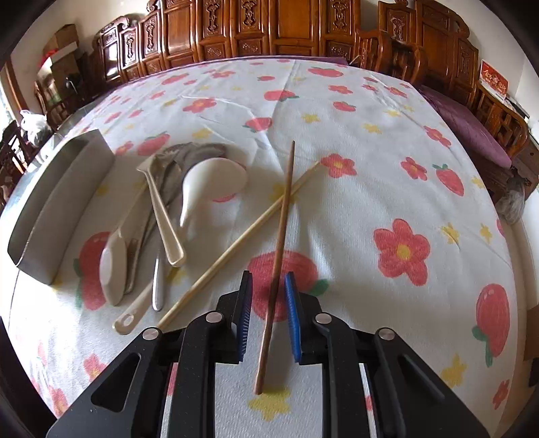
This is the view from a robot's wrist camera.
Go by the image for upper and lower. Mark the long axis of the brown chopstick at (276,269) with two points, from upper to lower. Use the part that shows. (293,141) and (256,394)
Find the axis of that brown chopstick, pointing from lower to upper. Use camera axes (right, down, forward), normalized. [0.15, -0.83, 0.53]
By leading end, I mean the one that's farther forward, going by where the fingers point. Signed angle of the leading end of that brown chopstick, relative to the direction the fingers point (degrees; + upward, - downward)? 45
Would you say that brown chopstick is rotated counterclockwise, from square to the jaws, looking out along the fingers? nope
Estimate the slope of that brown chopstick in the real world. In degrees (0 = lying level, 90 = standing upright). 0°
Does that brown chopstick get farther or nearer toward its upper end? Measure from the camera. farther
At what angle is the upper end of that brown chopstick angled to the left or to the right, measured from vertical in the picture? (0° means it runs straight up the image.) 8° to the right
